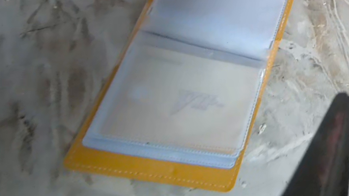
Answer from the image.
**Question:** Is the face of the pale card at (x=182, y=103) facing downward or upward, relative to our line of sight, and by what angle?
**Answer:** Downward by 3 deg

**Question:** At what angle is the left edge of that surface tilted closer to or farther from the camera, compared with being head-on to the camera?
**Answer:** Farther from the camera by 5 deg

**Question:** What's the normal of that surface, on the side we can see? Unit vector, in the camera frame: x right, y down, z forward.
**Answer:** (-0.11, 0.04, -0.99)

